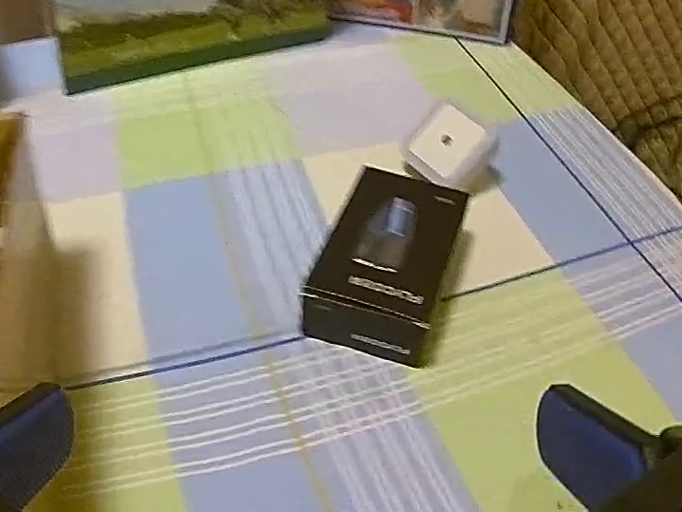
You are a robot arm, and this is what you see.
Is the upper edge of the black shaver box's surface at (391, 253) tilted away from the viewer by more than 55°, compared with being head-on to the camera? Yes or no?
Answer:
no
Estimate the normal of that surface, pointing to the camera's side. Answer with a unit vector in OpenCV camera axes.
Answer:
[0.08, -0.70, -0.71]
